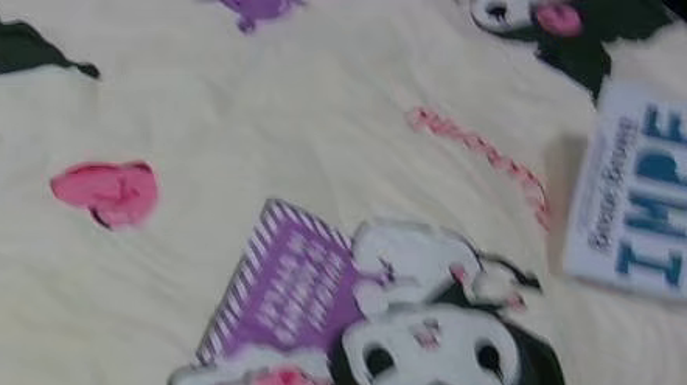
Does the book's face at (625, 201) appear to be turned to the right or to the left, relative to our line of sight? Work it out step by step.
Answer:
Normal (right, down, forward): (0.11, -0.47, -0.88)
Result: right
